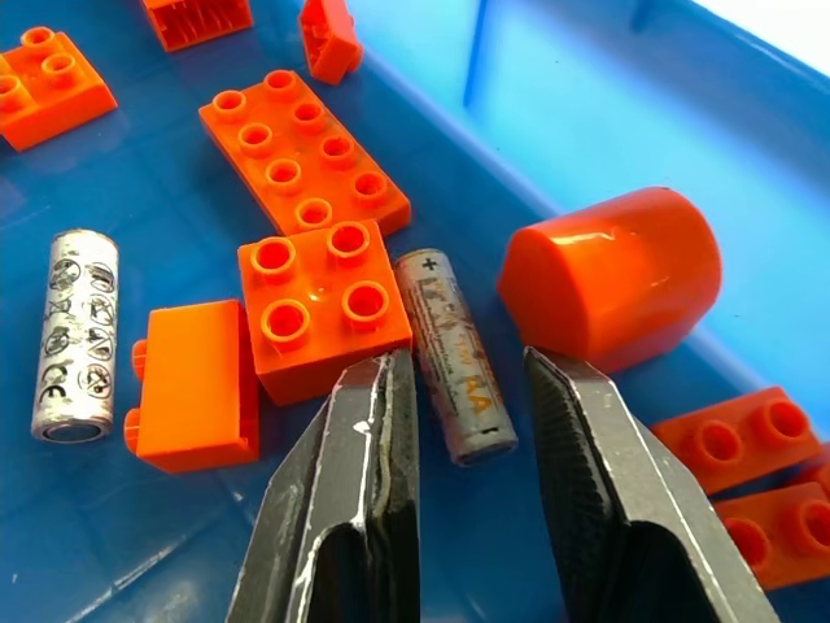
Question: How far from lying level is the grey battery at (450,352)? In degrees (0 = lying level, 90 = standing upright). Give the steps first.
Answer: Ends: lower (485,457); upper (416,250)
Axis, upper to lower (right, down, forward): x=0.28, y=0.88, z=-0.39
Up: x=-0.01, y=-0.48, z=-0.88
Result: 5 degrees

